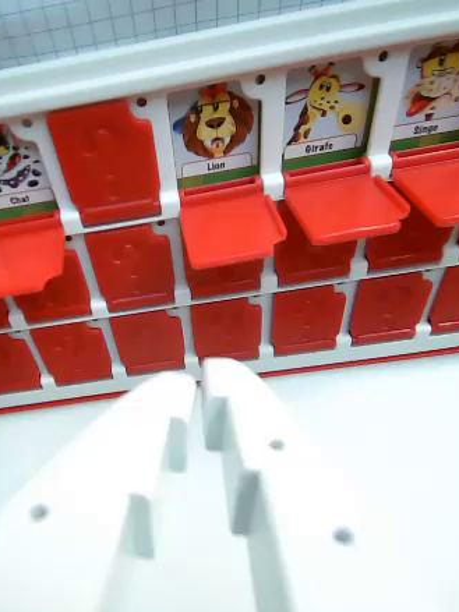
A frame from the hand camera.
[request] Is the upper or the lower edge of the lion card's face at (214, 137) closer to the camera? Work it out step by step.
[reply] Normal (right, down, forward): [0.17, 0.74, -0.66]
Result: the upper edge
